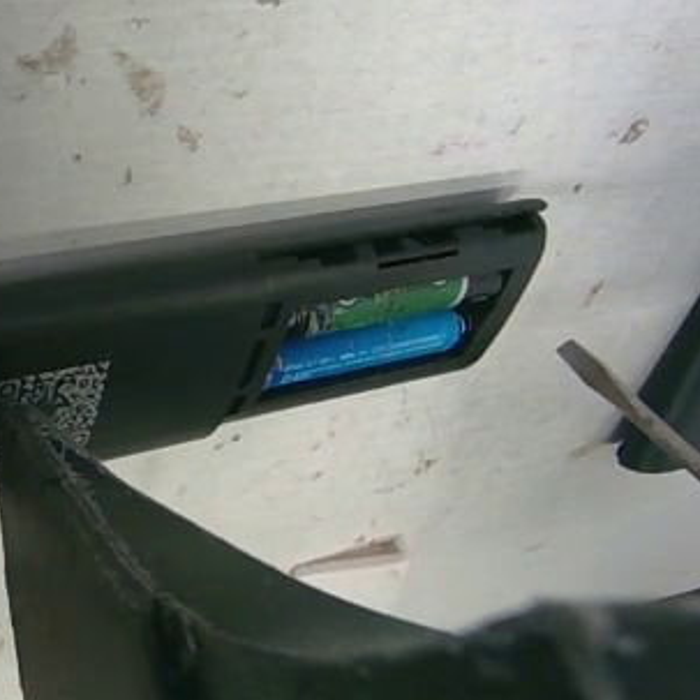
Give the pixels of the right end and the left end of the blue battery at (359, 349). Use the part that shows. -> (467, 327) and (260, 370)
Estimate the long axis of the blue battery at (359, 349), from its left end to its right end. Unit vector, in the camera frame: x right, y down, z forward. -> [0.75, -0.18, 0.64]
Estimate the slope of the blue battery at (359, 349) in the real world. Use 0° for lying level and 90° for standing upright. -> 0°
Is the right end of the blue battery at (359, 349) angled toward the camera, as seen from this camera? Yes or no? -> No
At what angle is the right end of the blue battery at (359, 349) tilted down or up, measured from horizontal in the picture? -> 12° up
